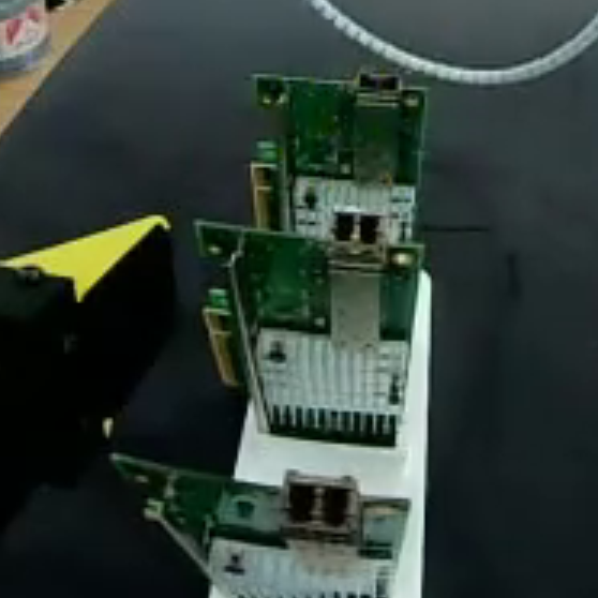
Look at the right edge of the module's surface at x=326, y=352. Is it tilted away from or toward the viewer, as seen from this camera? toward
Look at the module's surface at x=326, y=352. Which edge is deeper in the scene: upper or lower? lower
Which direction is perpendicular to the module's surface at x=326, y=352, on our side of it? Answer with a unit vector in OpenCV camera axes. [-0.13, 0.77, -0.63]
